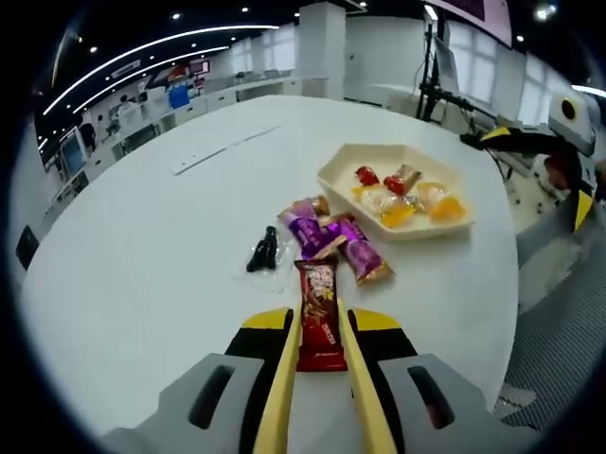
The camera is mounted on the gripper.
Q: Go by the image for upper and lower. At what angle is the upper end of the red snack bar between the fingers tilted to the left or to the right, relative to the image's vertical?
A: 1° to the left
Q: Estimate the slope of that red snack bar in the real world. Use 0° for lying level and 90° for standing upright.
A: 5°
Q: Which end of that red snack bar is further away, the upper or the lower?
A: the upper end
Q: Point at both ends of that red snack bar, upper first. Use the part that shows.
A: (319,259) and (321,371)
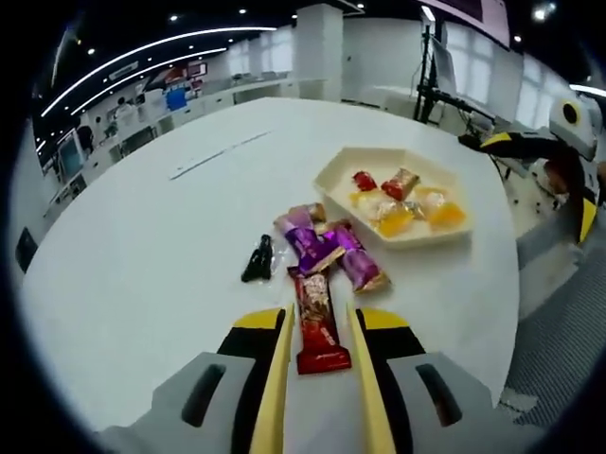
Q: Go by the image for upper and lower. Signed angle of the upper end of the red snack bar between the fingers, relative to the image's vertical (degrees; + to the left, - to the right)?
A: 9
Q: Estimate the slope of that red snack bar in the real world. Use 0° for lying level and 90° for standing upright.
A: 4°
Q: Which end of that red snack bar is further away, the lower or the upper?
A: the upper end
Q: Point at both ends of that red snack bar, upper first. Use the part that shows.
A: (308,265) and (324,372)
